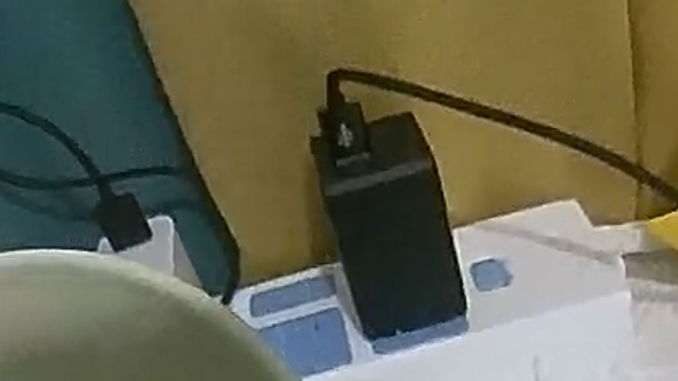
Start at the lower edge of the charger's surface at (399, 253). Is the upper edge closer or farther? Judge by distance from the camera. closer
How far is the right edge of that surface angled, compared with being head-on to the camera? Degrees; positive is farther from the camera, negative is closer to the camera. 5
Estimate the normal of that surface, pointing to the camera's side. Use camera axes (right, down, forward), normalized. x=0.03, y=0.51, z=-0.86
